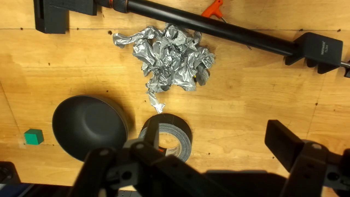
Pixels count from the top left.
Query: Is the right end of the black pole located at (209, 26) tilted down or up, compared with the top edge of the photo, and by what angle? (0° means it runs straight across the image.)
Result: 16° down
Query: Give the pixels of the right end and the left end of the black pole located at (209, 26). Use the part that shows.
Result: (296, 50) and (125, 3)
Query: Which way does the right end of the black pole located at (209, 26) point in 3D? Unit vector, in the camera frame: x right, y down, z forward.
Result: [0.97, 0.26, 0.02]
